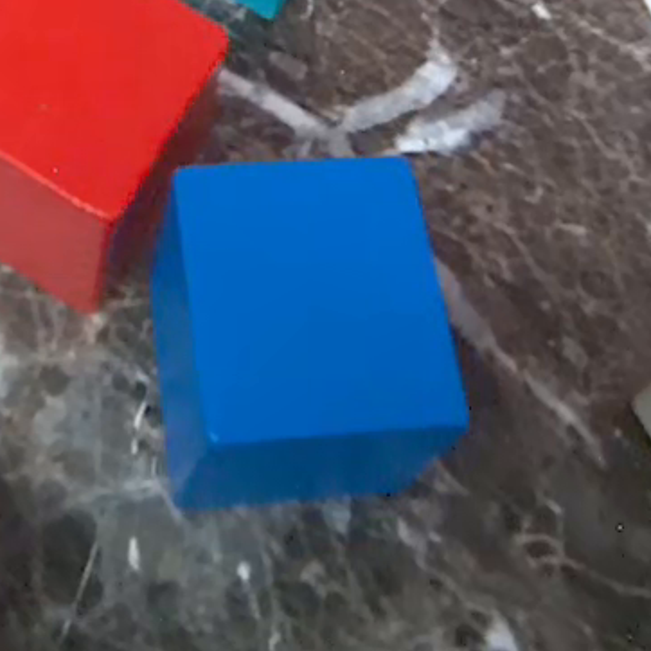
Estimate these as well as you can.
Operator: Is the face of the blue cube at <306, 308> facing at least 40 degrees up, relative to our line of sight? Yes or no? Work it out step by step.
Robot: Normal (right, down, forward): (0.21, -0.32, -0.93)
Result: No
